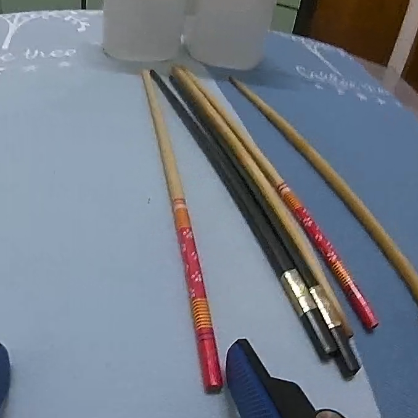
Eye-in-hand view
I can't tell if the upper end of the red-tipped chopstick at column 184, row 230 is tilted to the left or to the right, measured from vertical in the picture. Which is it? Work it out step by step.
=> Ends: upper column 145, row 70; lower column 214, row 392
Result: to the left
